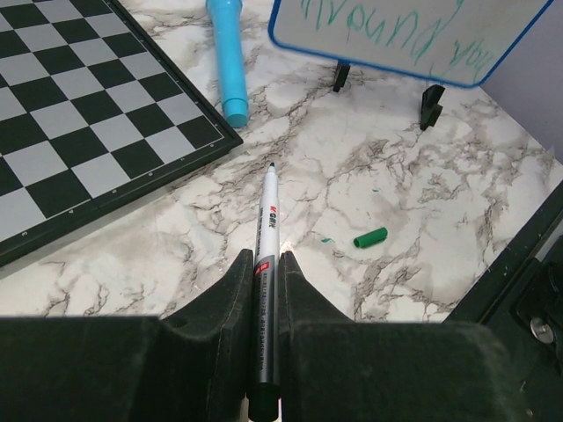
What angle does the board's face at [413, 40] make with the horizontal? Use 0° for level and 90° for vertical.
83°
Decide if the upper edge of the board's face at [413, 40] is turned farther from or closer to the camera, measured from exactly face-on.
closer
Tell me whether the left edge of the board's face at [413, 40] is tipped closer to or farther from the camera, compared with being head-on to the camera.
closer
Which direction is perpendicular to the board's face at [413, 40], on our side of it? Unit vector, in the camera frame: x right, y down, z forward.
x=0.14, y=0.81, z=-0.56
